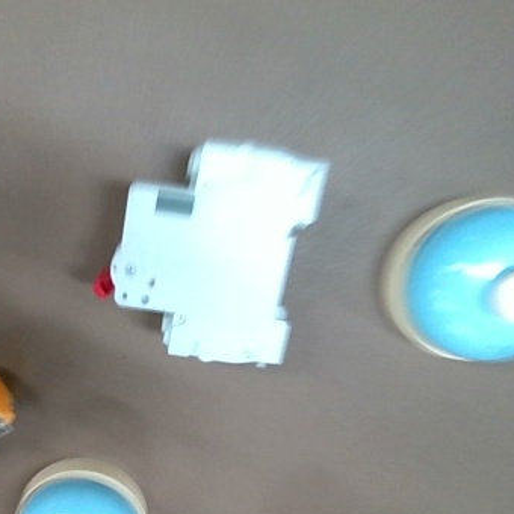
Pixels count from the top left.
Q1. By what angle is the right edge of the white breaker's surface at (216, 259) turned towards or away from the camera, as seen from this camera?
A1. Away by 7°.

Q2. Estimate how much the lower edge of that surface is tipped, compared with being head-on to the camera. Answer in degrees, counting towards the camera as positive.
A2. -8

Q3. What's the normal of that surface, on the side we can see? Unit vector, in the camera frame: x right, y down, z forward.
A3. (0.18, 0.13, -0.97)

